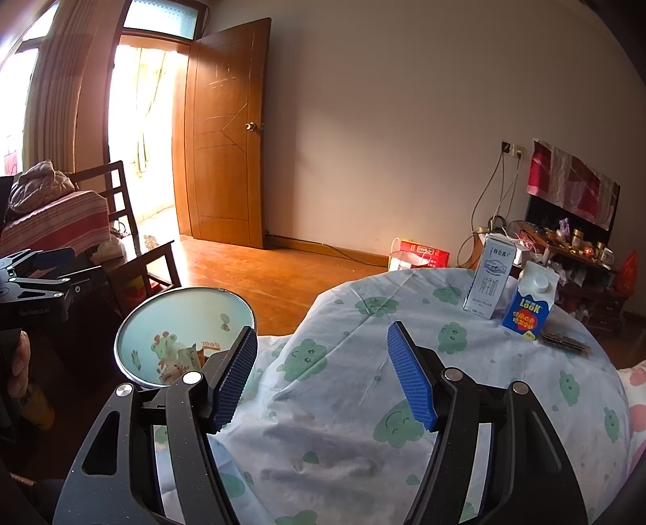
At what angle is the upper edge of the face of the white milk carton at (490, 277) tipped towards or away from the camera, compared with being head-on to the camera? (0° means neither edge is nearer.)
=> 22° towards
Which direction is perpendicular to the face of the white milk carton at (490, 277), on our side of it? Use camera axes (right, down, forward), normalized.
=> [-0.59, 0.33, -0.74]
